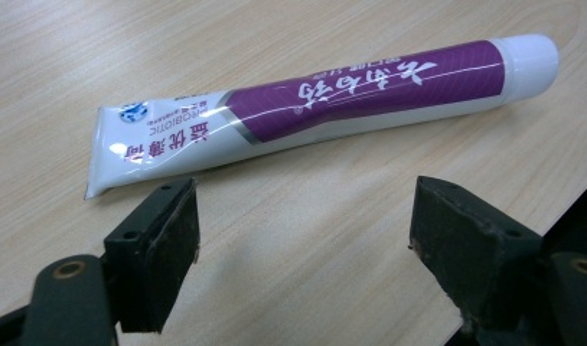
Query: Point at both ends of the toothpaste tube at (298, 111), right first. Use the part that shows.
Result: (557, 57) and (73, 159)
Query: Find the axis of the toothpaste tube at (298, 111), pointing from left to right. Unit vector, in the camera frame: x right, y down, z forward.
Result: [0.98, -0.19, -0.04]
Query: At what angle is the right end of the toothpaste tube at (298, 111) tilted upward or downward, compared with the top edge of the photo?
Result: 12 degrees up.
